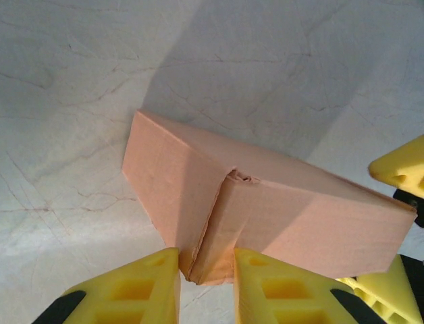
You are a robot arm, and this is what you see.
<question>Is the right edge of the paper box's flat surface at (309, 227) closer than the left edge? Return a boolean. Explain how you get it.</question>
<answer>Normal (right, down, forward): [0.49, 0.32, -0.81]
Result: false</answer>
